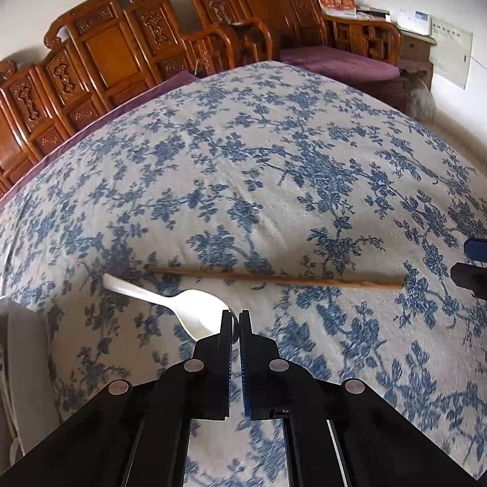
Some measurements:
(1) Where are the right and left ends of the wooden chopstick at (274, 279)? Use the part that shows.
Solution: (403, 286) and (144, 268)
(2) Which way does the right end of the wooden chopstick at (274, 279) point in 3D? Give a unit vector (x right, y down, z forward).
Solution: [0.97, 0.04, -0.23]
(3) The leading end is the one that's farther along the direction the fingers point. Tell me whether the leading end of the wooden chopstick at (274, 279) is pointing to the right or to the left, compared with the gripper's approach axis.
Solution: To the left.
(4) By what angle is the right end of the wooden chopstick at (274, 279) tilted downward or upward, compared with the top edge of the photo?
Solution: Downward by 4°.
